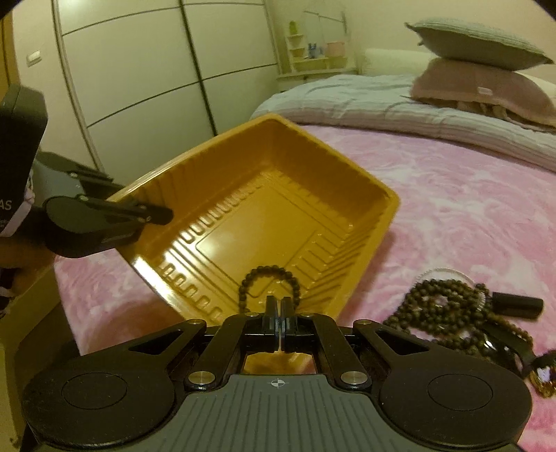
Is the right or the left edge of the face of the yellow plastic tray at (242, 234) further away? The right edge.
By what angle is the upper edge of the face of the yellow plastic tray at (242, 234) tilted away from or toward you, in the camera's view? Away from me by 35 degrees.
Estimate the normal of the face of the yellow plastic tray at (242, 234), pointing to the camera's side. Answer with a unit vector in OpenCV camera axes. [0.23, -0.60, -0.77]
